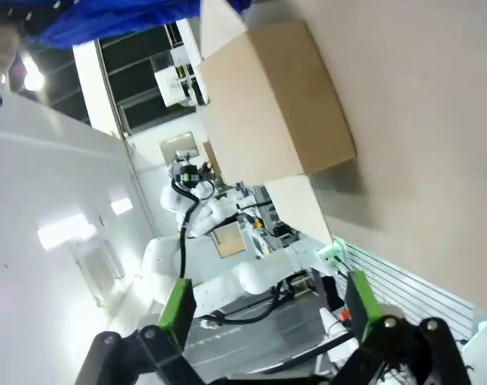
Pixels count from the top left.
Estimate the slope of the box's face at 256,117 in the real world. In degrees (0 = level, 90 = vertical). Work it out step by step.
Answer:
Normal (right, down, forward): (-0.82, 0.39, -0.42)
Up: (-0.92, 0.37, -0.11)
Result: 18°
